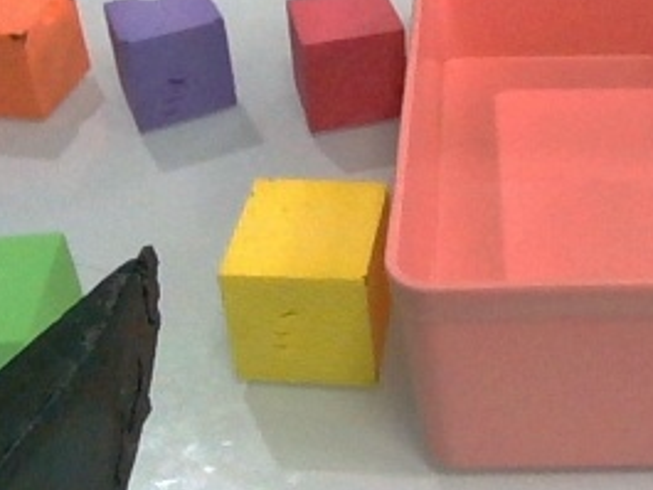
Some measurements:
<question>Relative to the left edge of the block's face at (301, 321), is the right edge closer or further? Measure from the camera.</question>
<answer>Closer.</answer>
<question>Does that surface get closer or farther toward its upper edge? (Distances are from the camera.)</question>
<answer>Closer.</answer>
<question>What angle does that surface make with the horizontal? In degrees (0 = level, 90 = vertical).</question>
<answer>90°.</answer>
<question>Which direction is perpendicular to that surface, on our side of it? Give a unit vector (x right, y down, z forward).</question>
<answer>(-0.19, 0.67, -0.72)</answer>
